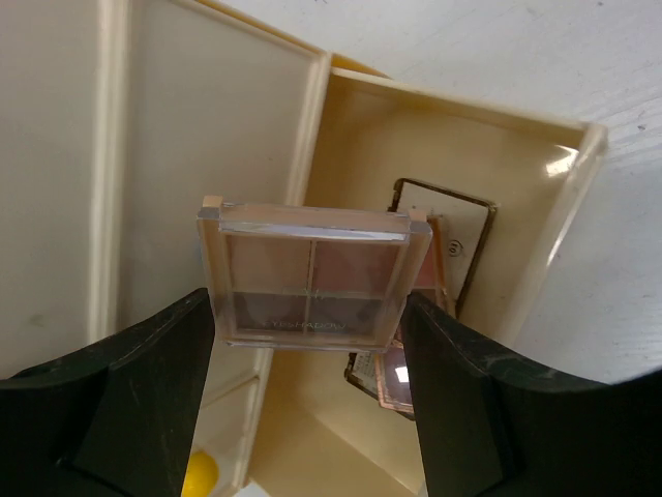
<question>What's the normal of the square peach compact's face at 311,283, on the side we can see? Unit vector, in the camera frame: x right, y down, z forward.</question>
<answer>[0.03, 0.63, -0.78]</answer>
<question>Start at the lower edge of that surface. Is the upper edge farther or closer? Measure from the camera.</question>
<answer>Closer.</answer>
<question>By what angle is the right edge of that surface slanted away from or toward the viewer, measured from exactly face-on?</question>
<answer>0 degrees.</answer>
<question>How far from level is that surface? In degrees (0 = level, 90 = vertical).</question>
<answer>46 degrees.</answer>
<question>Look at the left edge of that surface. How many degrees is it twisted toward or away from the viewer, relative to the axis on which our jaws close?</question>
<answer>2 degrees toward the viewer.</answer>
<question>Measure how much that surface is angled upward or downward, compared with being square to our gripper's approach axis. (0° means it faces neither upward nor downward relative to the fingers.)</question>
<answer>11 degrees upward.</answer>
